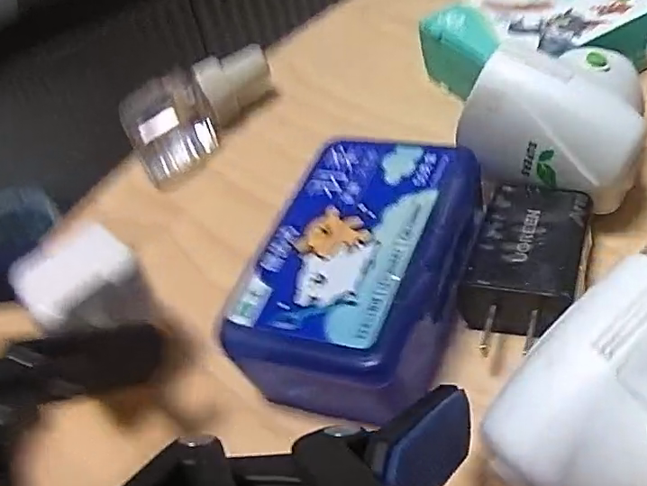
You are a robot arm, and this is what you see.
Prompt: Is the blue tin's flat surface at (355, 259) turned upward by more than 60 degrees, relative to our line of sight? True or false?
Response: false

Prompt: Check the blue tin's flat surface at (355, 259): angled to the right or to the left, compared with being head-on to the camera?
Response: to the left

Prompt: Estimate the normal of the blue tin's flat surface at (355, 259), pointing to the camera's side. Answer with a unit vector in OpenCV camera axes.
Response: x=-0.31, y=-0.66, z=-0.68

